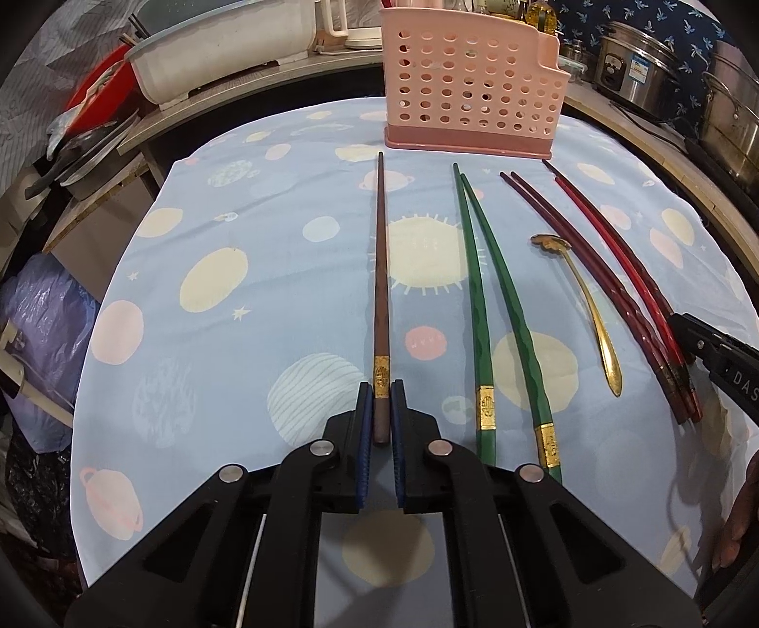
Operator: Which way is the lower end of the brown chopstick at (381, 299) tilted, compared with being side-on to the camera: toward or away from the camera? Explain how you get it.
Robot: Ends: lower (382, 446); upper (380, 152)
Axis, upper to lower (right, down, forward): (0.00, 0.84, -0.55)
Result: toward
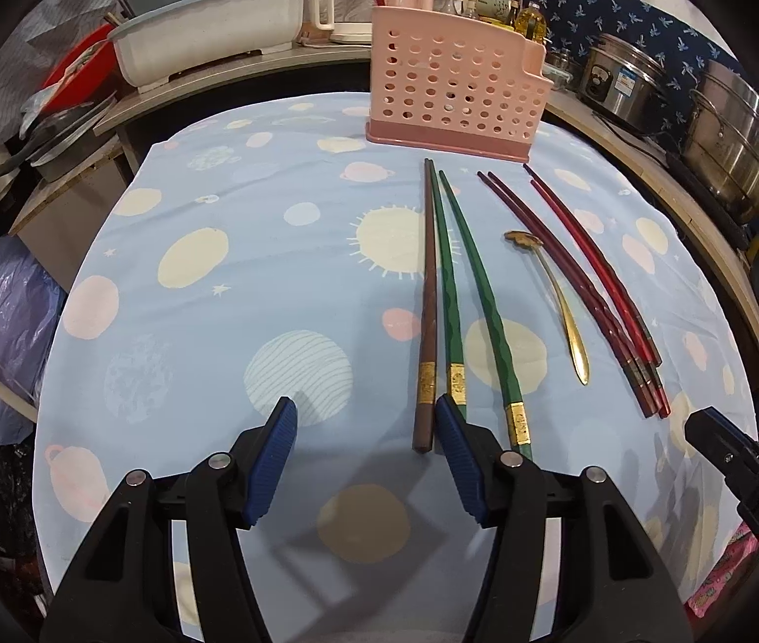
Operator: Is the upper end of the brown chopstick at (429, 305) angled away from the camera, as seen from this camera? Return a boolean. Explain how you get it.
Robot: Ends: upper (427, 159); lower (421, 452)
Axis, lower to upper (right, down, forward): (0.12, -0.82, 0.55)
Result: true
